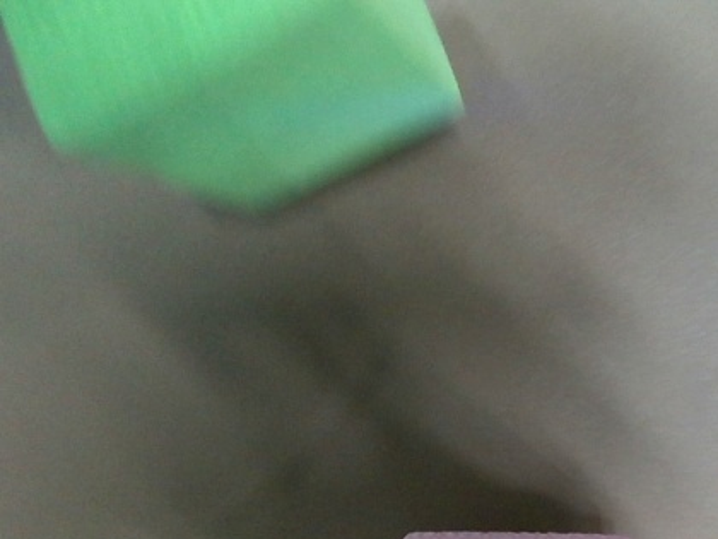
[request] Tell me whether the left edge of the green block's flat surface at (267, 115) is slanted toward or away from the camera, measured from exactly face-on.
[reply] toward the camera
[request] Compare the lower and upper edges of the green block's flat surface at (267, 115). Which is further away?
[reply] the lower edge
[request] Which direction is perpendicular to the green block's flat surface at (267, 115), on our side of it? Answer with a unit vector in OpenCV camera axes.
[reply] x=0.40, y=0.90, z=-0.18
